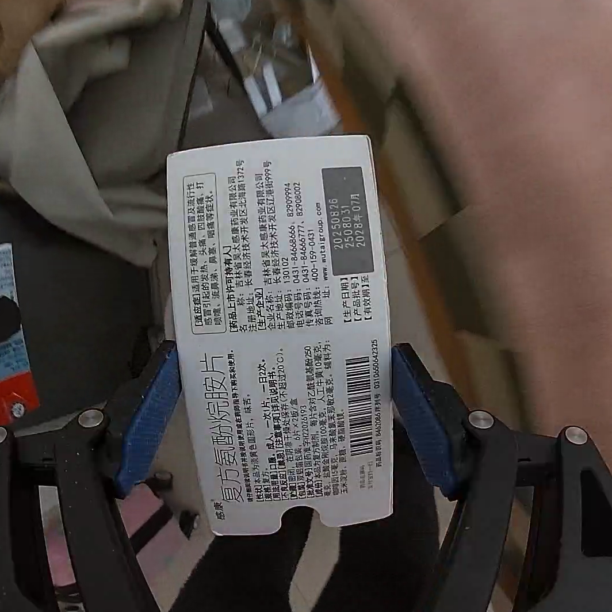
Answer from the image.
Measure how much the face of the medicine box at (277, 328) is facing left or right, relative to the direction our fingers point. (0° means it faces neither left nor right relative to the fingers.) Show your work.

Normal (right, down, forward): (0.09, 0.07, -0.99)
Fingers: (-0.07, -0.40, 0.92)
Result: 1 degree right

